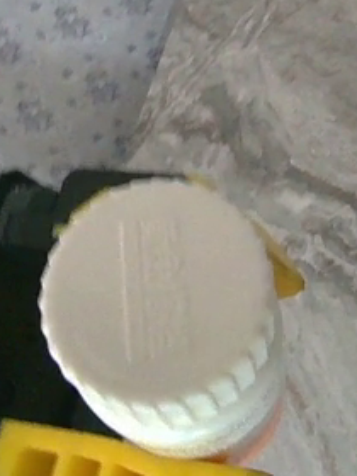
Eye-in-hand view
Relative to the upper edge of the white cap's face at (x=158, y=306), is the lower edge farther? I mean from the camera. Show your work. Normal (right, down, forward): (-0.14, -0.36, -0.92)
Result: No
